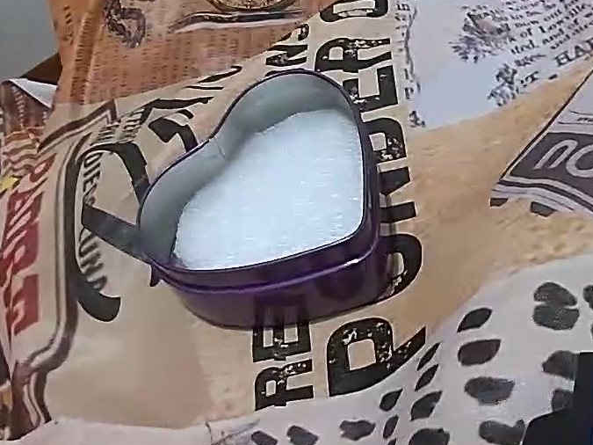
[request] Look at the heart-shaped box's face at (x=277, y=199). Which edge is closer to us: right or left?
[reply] the right edge
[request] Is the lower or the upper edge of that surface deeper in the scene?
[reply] the upper edge
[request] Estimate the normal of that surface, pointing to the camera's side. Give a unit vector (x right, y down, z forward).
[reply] [-0.34, -0.55, -0.76]
